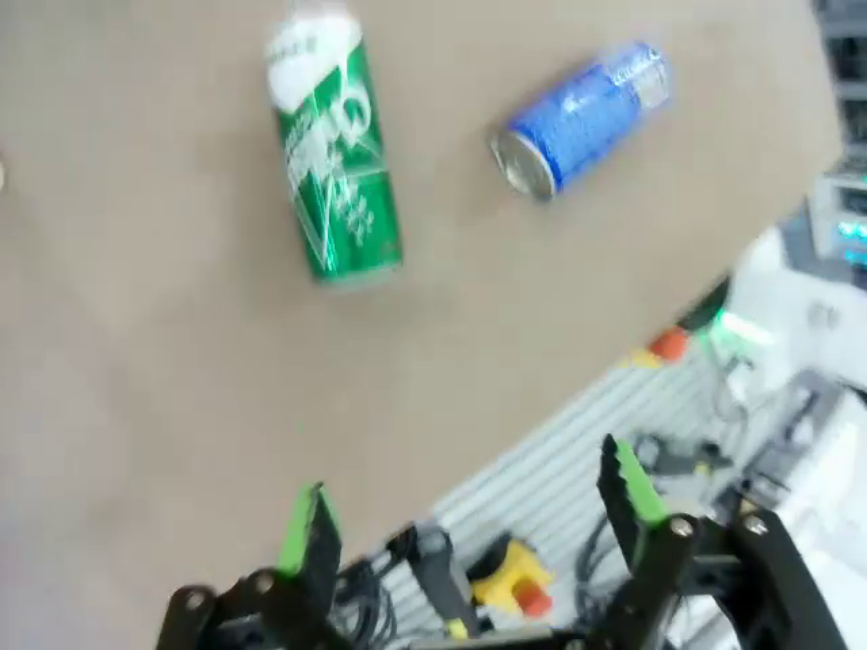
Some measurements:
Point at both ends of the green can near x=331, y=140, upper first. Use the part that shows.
x=306, y=4 and x=360, y=275
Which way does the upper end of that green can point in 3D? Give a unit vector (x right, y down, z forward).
[-0.18, -0.94, -0.29]
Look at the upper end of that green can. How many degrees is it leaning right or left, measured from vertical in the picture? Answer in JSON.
{"direction": "left", "degrees": 11}
